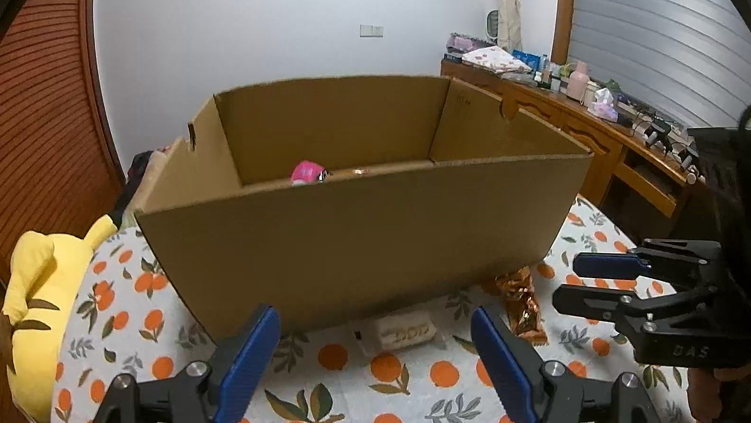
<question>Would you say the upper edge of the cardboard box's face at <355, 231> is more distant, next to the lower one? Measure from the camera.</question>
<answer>No</answer>
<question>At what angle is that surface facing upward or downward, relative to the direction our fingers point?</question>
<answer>28 degrees down</answer>
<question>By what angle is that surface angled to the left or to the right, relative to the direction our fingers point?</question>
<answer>21 degrees right</answer>
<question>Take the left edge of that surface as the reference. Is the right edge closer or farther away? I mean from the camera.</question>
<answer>Farther away</answer>
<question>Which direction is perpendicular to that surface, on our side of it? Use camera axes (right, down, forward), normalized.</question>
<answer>[0.32, 0.61, -0.73]</answer>
